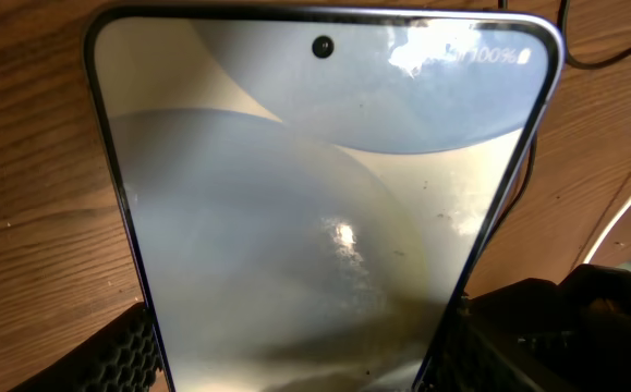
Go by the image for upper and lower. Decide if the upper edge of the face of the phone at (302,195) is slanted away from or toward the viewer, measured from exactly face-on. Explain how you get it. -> Normal (right, down, forward): [0.07, 0.53, -0.85]
Result: toward the viewer
